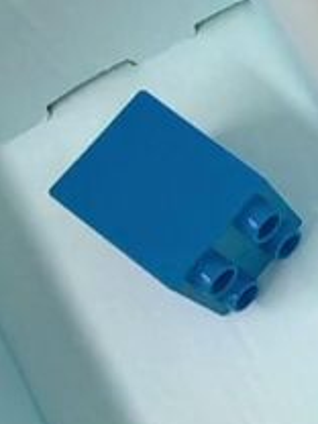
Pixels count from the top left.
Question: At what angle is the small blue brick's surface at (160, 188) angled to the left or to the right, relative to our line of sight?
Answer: left by 26°

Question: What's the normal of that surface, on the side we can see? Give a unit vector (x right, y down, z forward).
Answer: [-0.41, -0.31, -0.86]

